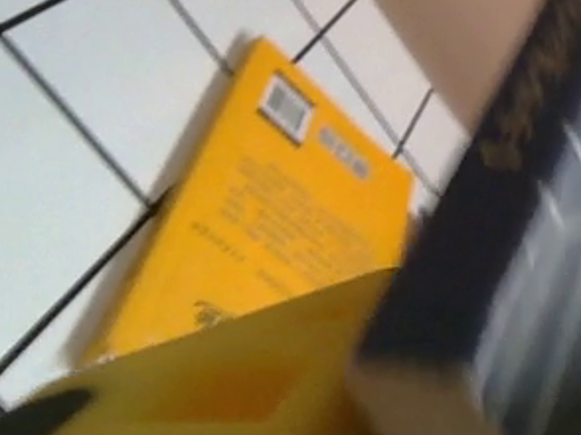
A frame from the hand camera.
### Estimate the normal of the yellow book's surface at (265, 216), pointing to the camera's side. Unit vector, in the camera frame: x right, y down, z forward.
[0.69, -0.34, -0.64]

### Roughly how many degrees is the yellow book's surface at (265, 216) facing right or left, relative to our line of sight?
45 deg right.

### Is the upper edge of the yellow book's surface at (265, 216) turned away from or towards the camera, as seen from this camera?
Away.

